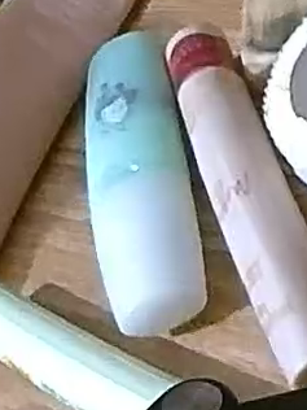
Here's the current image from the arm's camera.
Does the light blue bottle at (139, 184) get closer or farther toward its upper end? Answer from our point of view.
farther
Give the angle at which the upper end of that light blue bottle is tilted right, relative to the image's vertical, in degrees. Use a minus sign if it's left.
-7
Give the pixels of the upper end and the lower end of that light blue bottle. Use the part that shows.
(126, 33) and (165, 333)
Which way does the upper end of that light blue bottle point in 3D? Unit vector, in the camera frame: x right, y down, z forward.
[-0.11, -0.81, 0.57]
